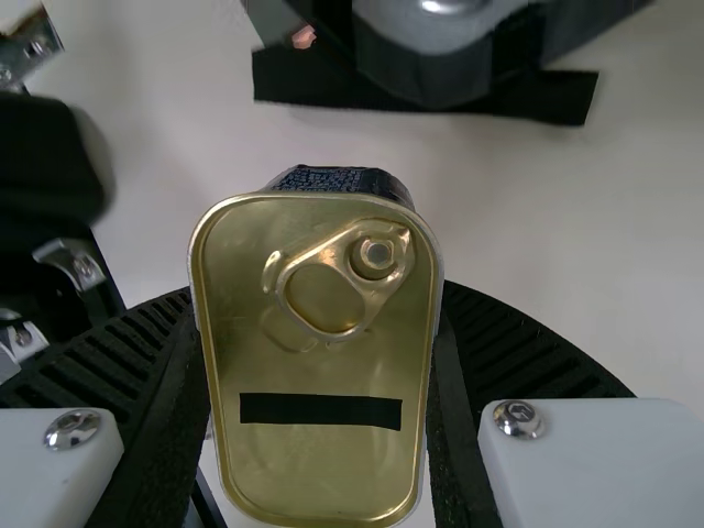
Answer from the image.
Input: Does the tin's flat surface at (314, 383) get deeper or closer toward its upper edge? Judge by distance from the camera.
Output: Closer.
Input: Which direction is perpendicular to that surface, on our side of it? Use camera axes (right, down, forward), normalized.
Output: x=-0.06, y=0.26, z=-0.96
